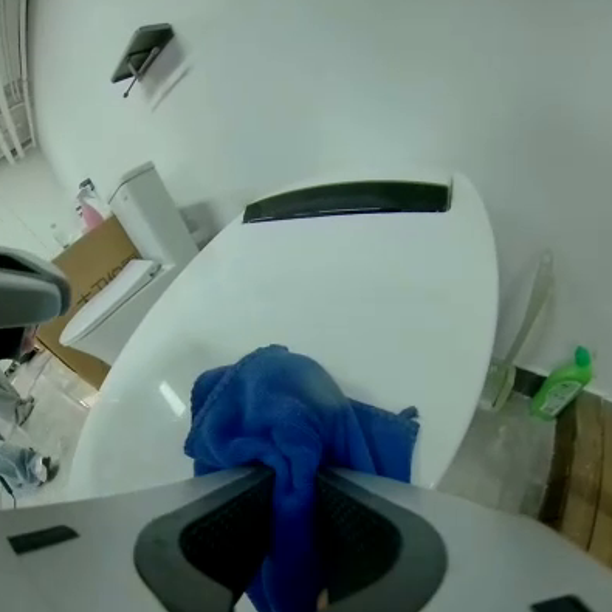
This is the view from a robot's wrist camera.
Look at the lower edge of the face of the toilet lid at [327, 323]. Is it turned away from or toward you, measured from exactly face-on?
Toward me

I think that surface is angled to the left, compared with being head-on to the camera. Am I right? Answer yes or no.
Yes

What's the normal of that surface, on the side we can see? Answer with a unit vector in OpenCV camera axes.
[-0.33, -0.67, -0.67]

